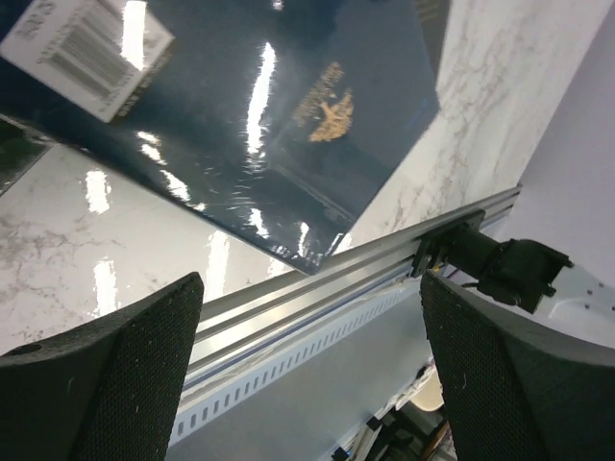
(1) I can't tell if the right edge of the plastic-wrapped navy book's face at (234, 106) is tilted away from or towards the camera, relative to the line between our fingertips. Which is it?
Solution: away
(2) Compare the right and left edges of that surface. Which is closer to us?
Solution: left
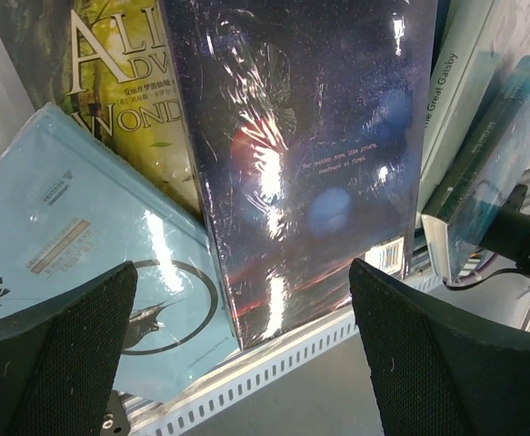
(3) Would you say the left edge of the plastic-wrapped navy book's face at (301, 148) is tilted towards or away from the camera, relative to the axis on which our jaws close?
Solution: towards
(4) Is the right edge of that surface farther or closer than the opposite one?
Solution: farther
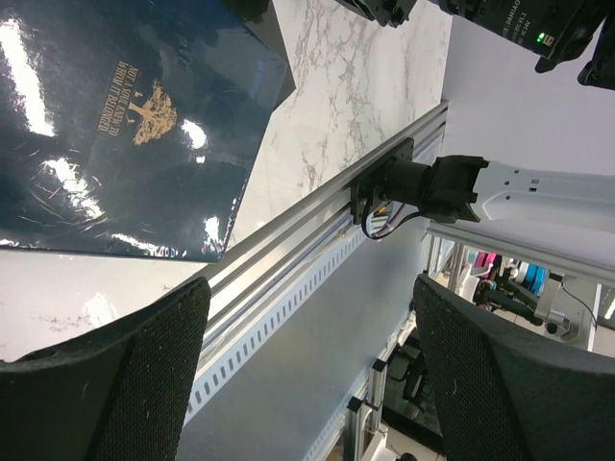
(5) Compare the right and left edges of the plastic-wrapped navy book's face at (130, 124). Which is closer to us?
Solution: left
